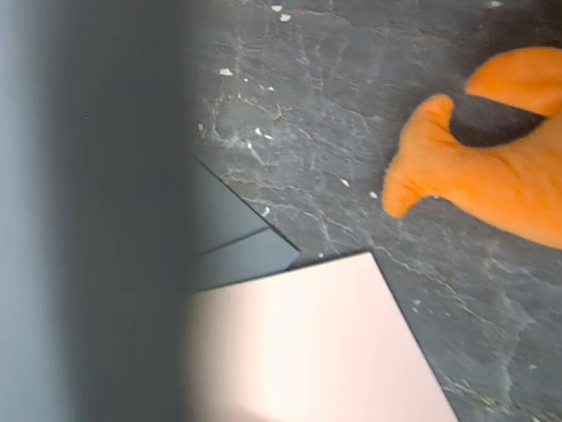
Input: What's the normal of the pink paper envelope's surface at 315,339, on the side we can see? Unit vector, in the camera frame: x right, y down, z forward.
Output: [0.29, 0.00, -0.96]
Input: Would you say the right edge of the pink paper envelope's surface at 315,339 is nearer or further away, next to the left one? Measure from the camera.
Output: further away
